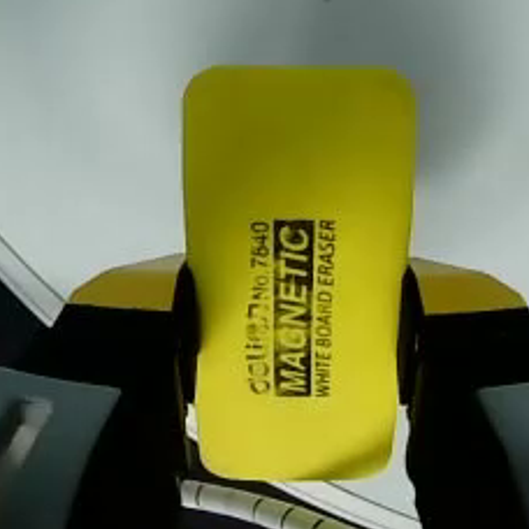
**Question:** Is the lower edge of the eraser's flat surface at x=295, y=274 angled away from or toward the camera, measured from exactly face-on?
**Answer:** away

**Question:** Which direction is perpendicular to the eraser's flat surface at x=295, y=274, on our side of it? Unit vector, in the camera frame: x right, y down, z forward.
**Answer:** [-0.05, 0.27, -0.96]

